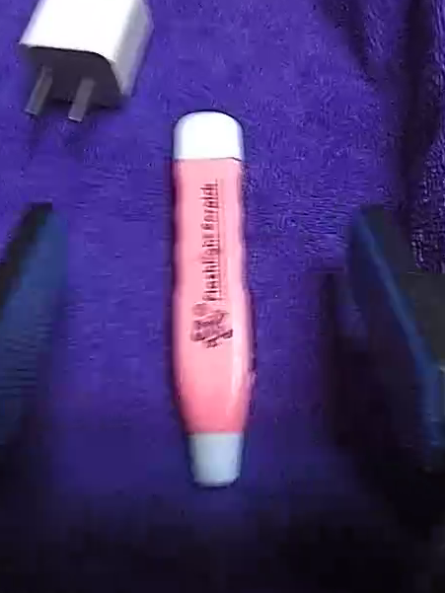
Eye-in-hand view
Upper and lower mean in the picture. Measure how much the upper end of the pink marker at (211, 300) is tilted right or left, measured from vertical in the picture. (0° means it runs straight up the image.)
1 deg left
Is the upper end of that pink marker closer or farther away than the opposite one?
farther away
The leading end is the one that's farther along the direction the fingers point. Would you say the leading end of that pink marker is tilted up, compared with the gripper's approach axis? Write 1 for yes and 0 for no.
1
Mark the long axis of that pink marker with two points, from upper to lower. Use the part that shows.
(207, 112) and (216, 486)
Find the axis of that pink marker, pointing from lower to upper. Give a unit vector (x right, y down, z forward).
[-0.03, -0.97, 0.23]
